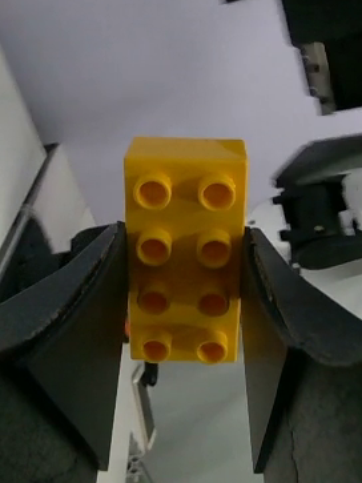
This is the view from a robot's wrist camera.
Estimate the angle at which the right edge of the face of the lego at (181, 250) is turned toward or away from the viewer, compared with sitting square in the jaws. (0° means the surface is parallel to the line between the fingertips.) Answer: 0 deg
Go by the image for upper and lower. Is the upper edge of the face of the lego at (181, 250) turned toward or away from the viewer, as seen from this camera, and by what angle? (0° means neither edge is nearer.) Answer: toward the viewer by 29 deg
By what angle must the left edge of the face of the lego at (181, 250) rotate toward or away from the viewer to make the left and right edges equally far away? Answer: turn it toward the viewer by 3 deg
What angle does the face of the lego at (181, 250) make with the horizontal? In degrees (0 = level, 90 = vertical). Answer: 90 deg
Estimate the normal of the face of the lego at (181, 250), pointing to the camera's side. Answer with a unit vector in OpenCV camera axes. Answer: x=-0.05, y=0.46, z=-0.89
